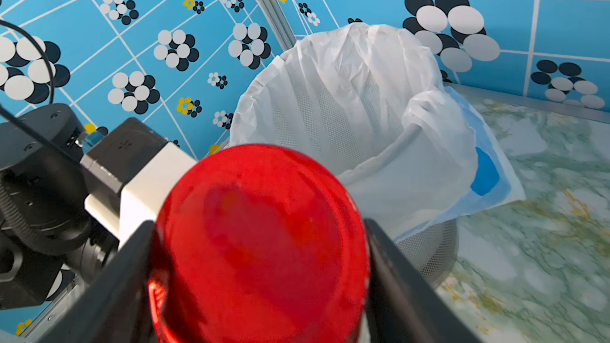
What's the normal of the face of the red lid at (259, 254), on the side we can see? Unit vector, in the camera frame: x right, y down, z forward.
(0.08, -0.30, -0.95)
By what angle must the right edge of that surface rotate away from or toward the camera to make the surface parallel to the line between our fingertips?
turn it away from the camera by 5 degrees
